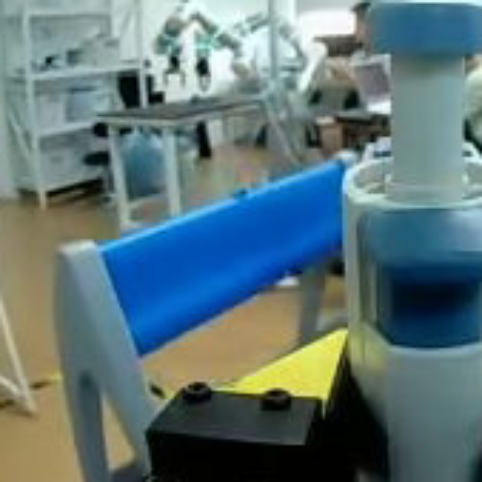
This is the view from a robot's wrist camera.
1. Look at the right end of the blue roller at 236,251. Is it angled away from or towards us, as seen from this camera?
away from us
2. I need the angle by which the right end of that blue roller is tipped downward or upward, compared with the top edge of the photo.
upward by 26°
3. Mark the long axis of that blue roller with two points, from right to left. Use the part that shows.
356,192 and 115,309
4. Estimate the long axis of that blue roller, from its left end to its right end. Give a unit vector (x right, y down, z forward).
(0.67, -0.32, 0.67)
